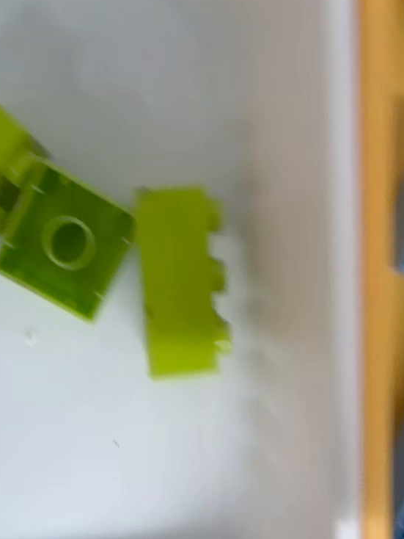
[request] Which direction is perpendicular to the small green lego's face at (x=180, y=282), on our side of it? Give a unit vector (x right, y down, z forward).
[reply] x=0.13, y=0.06, z=-0.99
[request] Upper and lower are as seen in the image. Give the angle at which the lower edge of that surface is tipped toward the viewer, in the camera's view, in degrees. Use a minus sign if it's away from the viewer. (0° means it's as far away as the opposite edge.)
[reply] -5
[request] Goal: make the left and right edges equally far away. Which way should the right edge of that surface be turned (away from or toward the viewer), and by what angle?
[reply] turn it toward the viewer by 5 deg
